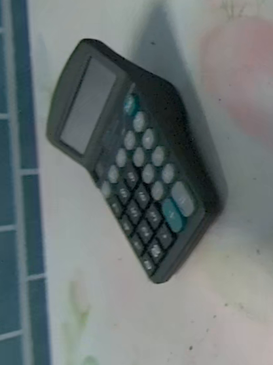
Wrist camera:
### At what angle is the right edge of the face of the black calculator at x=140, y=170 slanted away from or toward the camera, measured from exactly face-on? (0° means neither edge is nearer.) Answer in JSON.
{"direction": "toward", "degrees": 67}

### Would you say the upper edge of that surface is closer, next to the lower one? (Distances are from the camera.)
Yes.

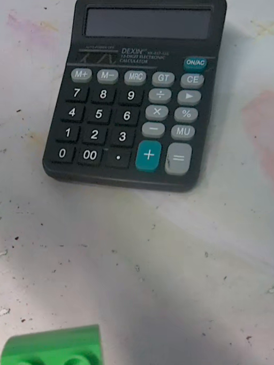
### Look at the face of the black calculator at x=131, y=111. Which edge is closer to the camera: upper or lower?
Lower.

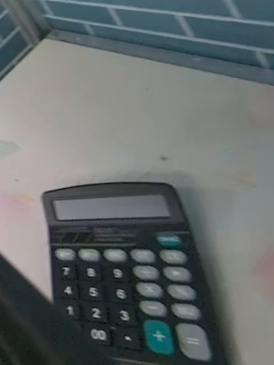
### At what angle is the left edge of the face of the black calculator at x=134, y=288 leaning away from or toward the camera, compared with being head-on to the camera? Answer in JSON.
{"direction": "away", "degrees": 17}

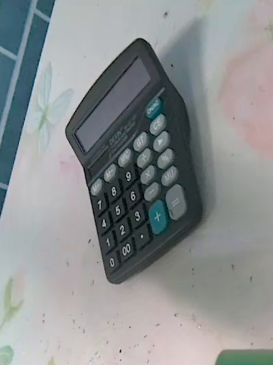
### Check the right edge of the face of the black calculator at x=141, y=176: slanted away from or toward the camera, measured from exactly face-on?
Toward.

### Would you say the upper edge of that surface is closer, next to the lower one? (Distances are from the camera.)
No.

